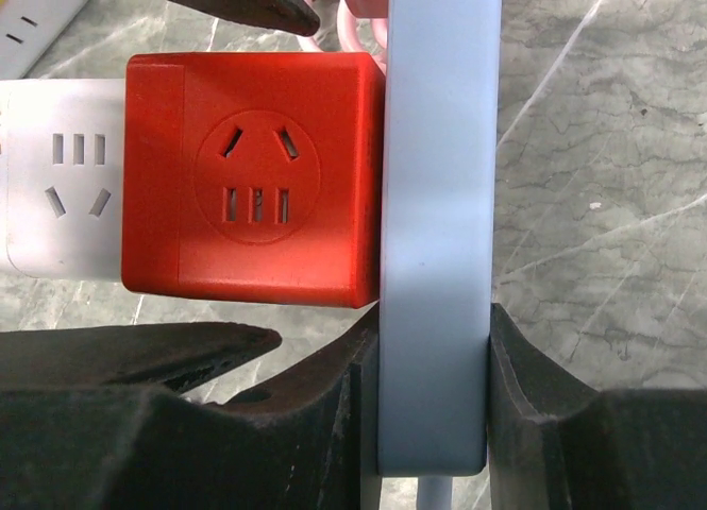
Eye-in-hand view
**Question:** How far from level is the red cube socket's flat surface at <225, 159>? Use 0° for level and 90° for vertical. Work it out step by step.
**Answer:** Normal (right, down, forward): x=-0.30, y=0.03, z=-0.95
Up: x=-0.44, y=-0.10, z=-0.89
Result: 11°.

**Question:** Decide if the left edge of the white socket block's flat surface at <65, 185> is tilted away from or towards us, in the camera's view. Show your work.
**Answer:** Normal (right, down, forward): x=-0.26, y=0.12, z=-0.96
Result: Away.

